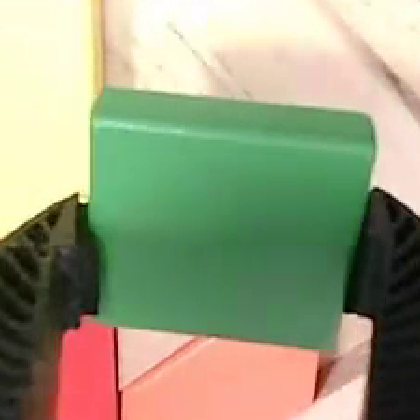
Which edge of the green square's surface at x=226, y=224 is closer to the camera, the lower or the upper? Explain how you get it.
Normal (right, down, forward): [-0.15, 0.53, -0.83]
Result: the upper edge
